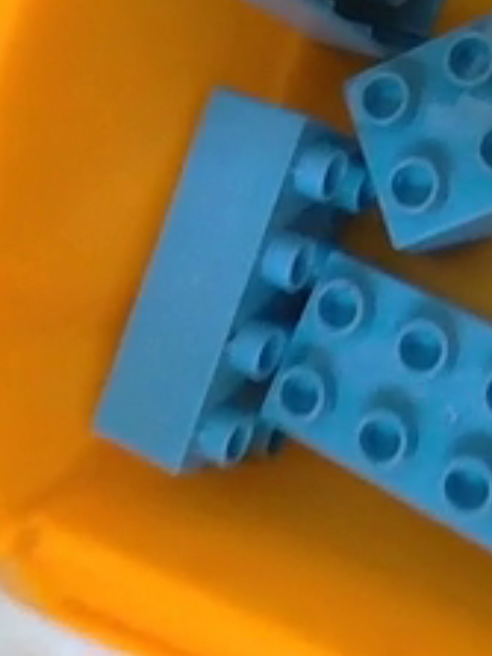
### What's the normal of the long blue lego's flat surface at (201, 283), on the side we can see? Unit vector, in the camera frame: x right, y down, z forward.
x=-0.42, y=-0.03, z=-0.91

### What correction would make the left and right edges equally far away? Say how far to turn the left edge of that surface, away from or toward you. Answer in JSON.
{"turn": "toward", "degrees": 27}

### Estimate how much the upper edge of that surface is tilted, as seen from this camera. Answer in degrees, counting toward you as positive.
-4

